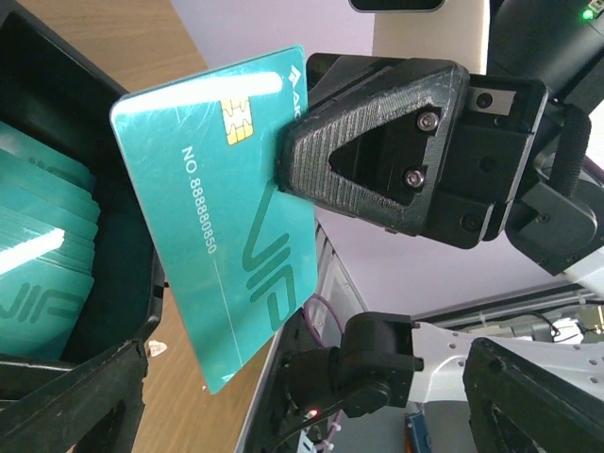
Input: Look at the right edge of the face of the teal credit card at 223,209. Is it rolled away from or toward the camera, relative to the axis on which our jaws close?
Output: Away.
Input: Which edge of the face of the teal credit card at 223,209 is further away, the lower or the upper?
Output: Lower.
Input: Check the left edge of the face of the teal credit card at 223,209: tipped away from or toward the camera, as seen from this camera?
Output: Toward.
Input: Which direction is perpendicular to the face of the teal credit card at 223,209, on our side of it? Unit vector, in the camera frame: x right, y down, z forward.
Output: [0.78, 0.30, -0.55]
